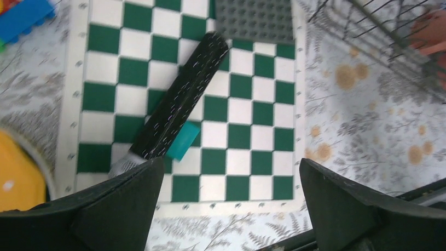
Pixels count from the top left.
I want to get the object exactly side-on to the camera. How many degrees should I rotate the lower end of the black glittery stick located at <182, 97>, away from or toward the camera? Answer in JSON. {"turn": "away", "degrees": 16}
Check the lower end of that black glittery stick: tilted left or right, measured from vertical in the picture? left
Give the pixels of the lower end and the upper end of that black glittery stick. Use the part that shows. <143, 159> and <222, 35>
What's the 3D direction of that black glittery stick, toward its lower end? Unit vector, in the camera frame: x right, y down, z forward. x=-0.48, y=0.84, z=-0.24
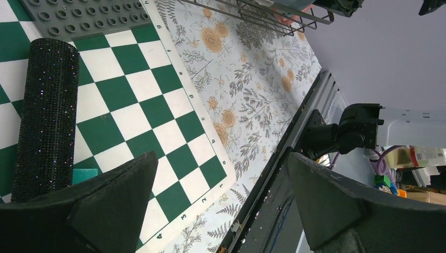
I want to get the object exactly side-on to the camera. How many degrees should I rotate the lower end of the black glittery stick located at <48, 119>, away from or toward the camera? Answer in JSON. {"turn": "away", "degrees": 17}
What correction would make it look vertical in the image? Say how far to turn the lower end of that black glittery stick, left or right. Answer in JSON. {"turn": "right", "degrees": 6}
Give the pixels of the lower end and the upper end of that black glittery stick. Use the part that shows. <40, 200> and <57, 39>
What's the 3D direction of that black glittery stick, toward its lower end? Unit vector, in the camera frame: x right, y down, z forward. x=0.08, y=0.97, z=-0.25
